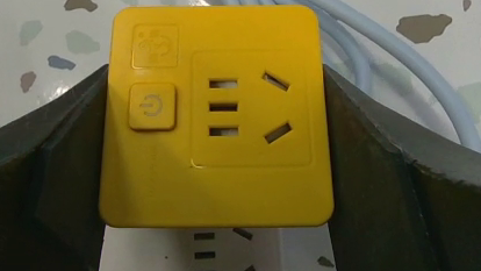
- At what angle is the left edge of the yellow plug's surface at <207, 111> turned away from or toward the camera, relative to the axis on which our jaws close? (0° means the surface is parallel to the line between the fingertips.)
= 3° away from the camera
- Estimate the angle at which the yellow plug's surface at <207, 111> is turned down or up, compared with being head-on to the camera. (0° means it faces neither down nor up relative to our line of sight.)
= 6° up
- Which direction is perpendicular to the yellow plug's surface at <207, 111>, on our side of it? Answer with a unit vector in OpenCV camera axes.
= x=-0.01, y=-0.05, z=-1.00
